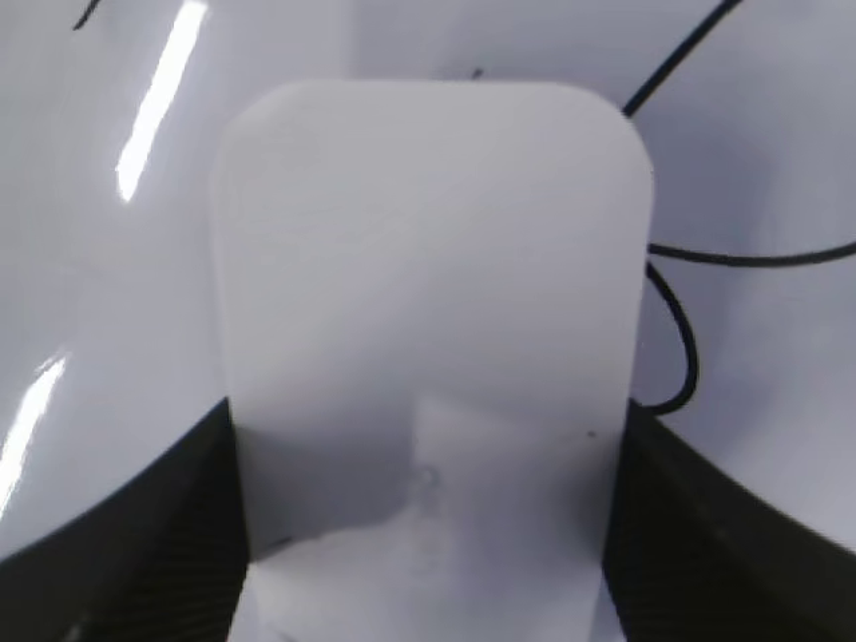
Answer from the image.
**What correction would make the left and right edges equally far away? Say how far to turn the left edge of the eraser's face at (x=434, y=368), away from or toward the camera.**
Turn it 1° toward the camera

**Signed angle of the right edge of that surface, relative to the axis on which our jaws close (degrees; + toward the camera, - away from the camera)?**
3

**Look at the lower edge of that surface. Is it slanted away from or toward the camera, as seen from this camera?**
Away

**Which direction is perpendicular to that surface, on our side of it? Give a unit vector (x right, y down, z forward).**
[-0.03, 0.33, -0.94]

